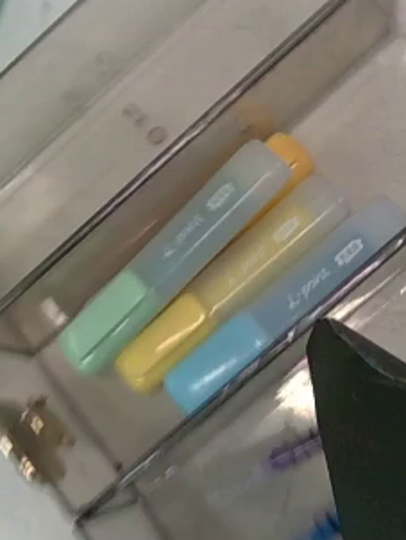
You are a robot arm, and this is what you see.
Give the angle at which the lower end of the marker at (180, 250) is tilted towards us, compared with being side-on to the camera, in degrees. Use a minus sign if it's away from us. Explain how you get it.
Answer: Ends: lower (70, 361); upper (292, 138)
Axis, upper to lower (right, down, forward): [-0.70, 0.71, -0.05]
Result: 3
